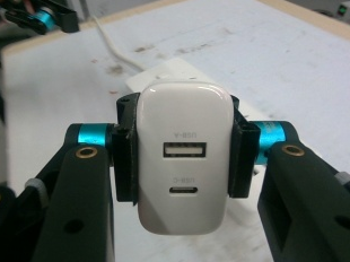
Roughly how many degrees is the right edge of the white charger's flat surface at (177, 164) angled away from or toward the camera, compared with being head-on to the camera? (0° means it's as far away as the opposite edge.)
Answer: 5° away.
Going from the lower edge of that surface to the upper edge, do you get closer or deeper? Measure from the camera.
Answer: Closer.
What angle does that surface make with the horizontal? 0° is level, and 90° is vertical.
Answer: 54°.
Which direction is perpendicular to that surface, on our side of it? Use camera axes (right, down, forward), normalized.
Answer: [0.07, 0.22, -0.97]
